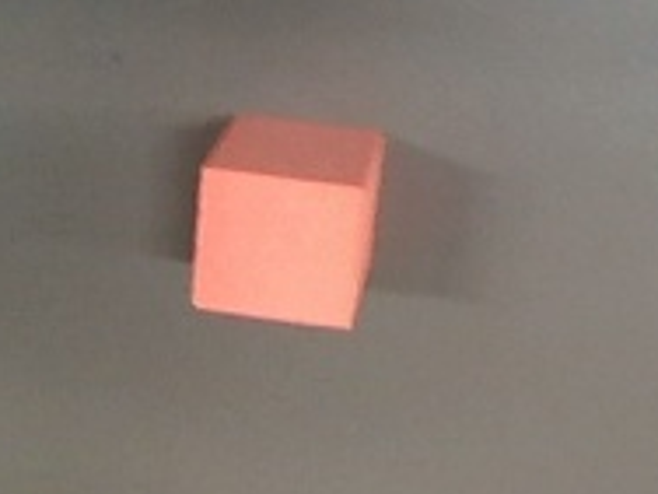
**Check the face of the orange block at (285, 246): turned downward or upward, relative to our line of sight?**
downward

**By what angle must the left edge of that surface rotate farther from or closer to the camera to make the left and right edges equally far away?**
turn it closer to the camera by 9°

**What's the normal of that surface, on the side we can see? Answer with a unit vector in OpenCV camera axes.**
(-0.11, 0.42, -0.90)

